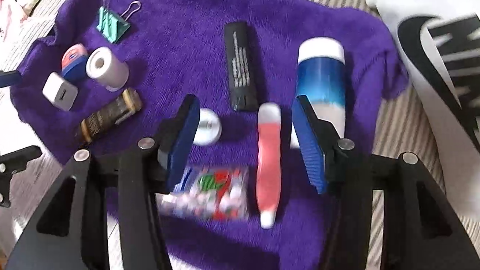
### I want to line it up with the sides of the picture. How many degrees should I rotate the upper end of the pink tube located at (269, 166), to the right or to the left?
turn it to the left by 1 degree

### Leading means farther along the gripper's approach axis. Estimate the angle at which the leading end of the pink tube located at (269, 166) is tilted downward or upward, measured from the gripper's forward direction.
upward by 44 degrees

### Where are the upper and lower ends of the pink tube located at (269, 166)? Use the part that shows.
(269, 103) and (267, 228)

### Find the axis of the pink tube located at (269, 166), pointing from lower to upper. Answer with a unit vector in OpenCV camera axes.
[0.04, -0.99, 0.13]

